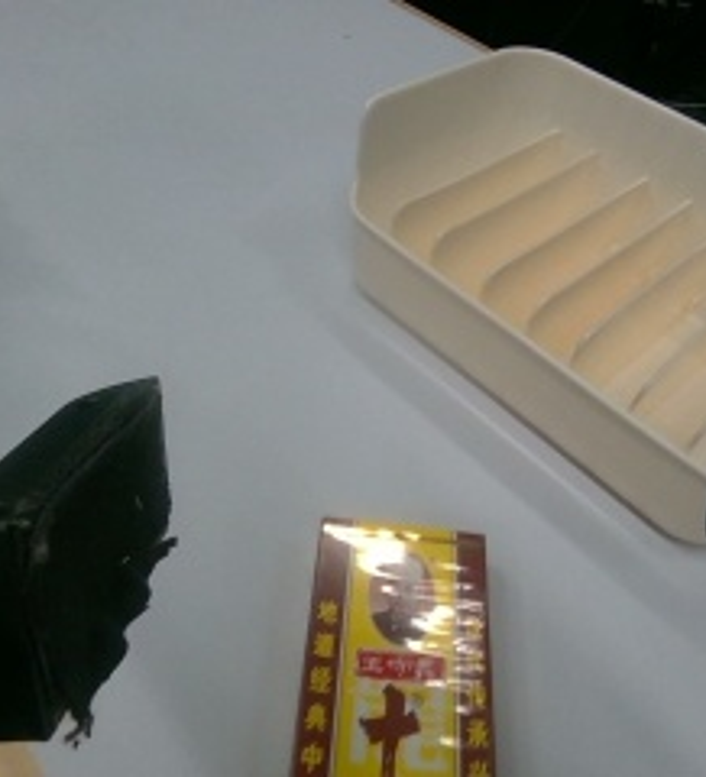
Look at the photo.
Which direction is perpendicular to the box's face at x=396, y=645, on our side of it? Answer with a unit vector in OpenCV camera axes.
[0.07, -0.65, -0.76]
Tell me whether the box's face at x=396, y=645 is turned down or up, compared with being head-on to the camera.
up
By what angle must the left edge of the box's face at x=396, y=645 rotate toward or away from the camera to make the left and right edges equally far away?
turn it away from the camera by 7°
